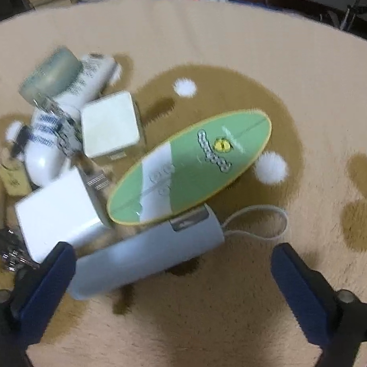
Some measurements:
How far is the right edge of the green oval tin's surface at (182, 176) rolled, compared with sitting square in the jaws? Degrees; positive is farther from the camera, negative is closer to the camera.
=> -6
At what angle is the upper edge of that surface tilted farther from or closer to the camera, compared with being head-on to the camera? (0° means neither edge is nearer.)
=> Farther from the camera by 20°
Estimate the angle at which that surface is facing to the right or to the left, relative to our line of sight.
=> To the left by 4°
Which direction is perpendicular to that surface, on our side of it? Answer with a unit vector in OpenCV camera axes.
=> [-0.07, -0.30, -0.95]
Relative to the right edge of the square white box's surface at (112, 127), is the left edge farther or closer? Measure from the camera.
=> Farther
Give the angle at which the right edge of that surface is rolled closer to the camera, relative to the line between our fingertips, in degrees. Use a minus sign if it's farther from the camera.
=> 8
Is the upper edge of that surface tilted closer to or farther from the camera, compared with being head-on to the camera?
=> Farther from the camera
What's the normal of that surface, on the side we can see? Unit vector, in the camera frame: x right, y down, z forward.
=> [-0.09, -0.25, -0.96]
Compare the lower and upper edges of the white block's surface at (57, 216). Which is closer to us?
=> The lower edge
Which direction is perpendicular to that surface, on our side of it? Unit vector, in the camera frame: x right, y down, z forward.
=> [-0.02, -0.34, -0.94]
